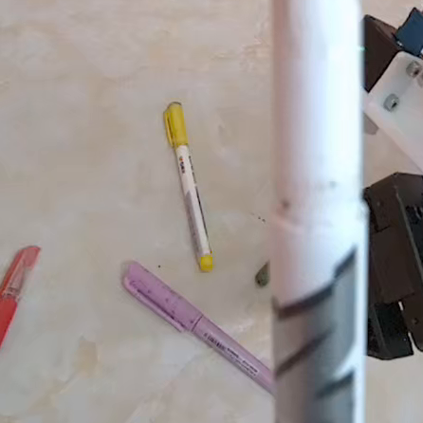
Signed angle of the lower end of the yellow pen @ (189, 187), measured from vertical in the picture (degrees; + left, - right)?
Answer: -13
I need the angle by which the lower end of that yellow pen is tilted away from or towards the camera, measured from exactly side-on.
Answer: 35 degrees towards the camera
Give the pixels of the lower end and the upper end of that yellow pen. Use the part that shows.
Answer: (208, 271) and (170, 102)
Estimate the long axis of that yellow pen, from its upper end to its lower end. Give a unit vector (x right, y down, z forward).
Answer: [0.21, 0.82, -0.54]
